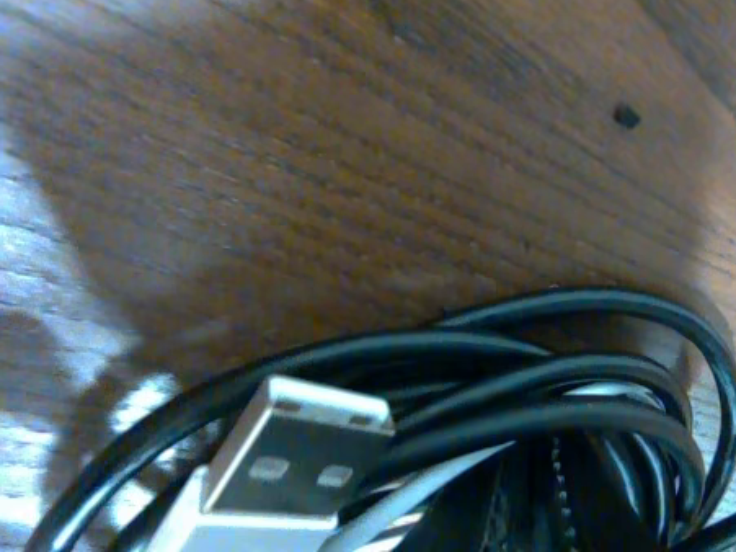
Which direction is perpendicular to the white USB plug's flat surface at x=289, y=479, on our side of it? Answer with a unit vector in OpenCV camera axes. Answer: x=0.10, y=0.55, z=-0.83
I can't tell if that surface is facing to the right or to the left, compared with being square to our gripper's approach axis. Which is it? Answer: Right.
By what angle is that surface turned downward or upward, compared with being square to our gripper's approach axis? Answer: Down by 7°.
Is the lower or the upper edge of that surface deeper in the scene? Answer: Lower.
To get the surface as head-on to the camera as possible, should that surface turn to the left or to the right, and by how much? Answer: Turn it left by 4°.
